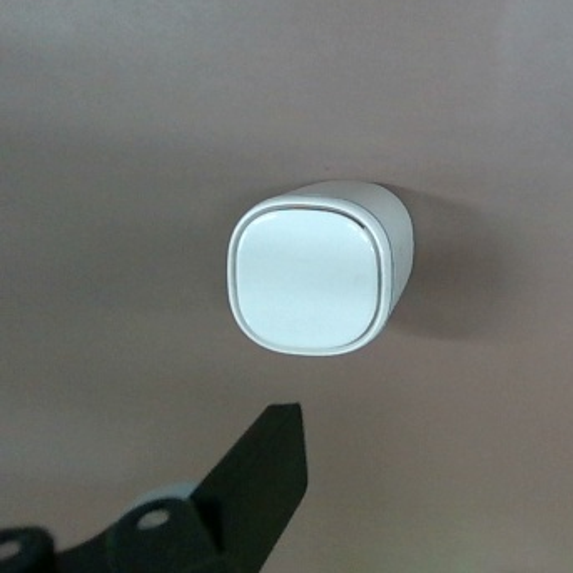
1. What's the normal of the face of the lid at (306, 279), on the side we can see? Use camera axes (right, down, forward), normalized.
(-0.37, 0.28, -0.88)
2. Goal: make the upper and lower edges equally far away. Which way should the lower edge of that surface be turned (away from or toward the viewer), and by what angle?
Turn it 17° toward the viewer
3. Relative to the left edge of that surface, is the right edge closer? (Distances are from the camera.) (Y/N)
Y
